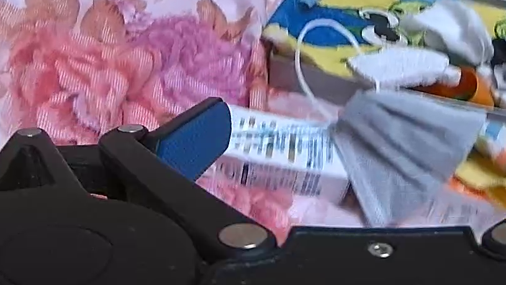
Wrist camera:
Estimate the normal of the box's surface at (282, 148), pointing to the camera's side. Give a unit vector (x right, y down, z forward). x=0.12, y=-0.69, z=-0.71
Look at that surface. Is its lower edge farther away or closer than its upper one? Closer
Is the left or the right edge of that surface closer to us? Left
